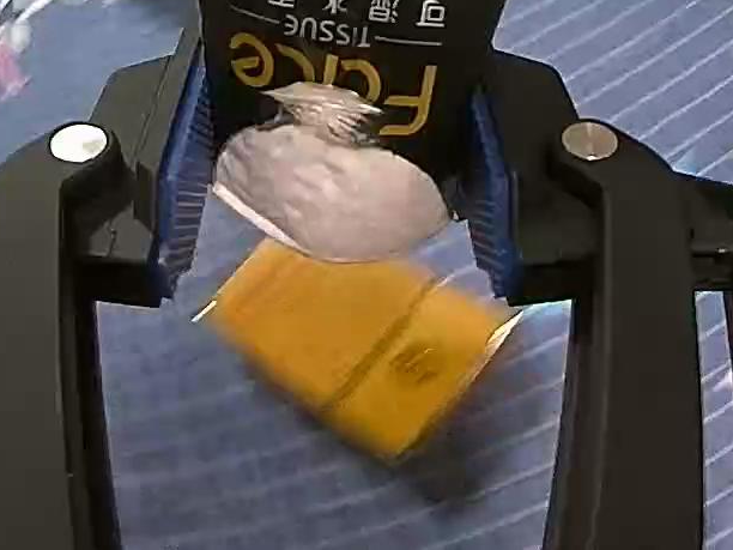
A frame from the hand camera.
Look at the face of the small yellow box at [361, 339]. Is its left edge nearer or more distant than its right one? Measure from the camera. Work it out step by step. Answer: Normal (right, down, forward): (-0.30, -0.27, -0.92)
Result: more distant
